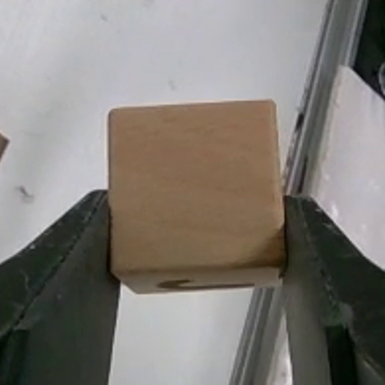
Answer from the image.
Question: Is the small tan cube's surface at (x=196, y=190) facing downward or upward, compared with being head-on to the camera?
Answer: Up

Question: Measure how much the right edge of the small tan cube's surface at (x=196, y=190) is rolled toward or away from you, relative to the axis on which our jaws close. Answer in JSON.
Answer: {"direction": "toward", "degrees": 3}

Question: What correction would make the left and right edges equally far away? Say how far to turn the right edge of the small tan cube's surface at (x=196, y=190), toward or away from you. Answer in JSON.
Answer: {"turn": "away", "degrees": 6}

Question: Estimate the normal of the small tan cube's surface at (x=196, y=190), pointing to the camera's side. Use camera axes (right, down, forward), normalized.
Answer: x=-0.10, y=-0.27, z=-0.96

